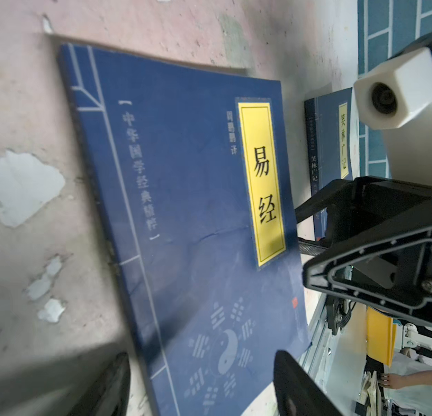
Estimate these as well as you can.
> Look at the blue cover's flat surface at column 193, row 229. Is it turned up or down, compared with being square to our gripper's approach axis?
up
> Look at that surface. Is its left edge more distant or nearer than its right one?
nearer
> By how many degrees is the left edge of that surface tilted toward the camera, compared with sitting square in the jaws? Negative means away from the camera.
40
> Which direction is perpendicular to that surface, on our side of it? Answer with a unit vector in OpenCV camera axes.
(0.70, -0.01, -0.72)
